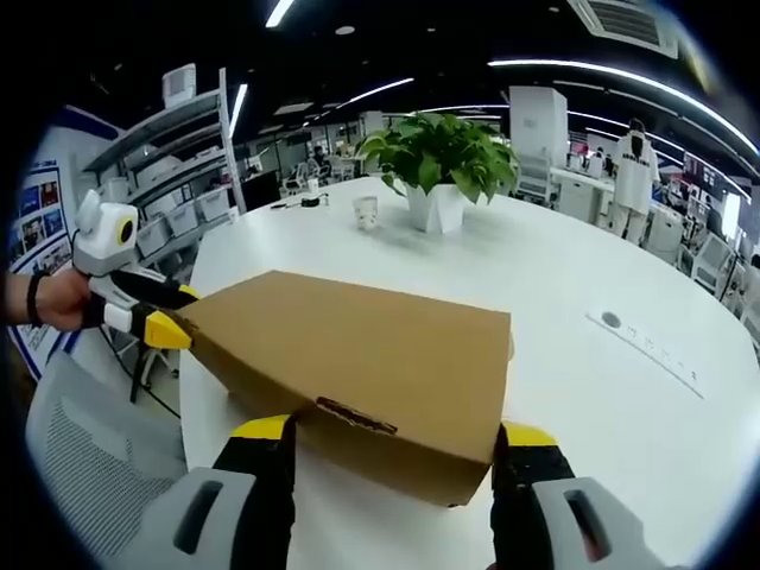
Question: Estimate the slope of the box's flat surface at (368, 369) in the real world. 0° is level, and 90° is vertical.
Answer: 10°

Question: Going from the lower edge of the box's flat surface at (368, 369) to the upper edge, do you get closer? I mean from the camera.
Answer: no

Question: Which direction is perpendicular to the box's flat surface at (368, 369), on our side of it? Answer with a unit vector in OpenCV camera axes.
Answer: (-0.04, -0.92, -0.39)

